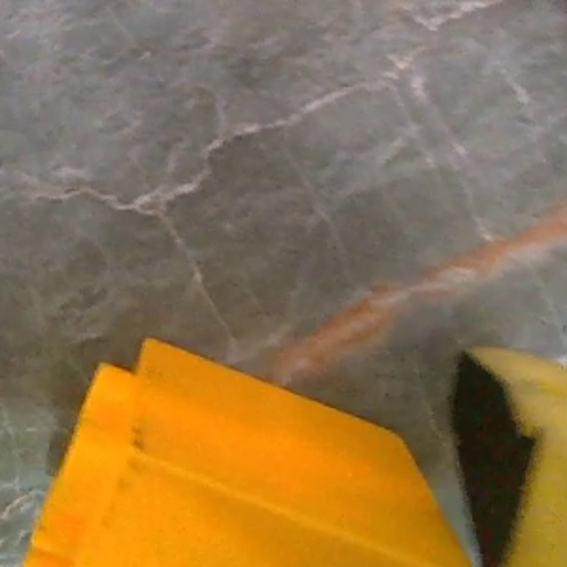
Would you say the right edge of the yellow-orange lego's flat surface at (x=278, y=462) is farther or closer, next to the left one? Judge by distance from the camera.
farther

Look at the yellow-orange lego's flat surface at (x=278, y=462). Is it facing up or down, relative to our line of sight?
up

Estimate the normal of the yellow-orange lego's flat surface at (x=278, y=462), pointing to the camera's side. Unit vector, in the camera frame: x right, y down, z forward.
(0.38, -0.90, -0.21)

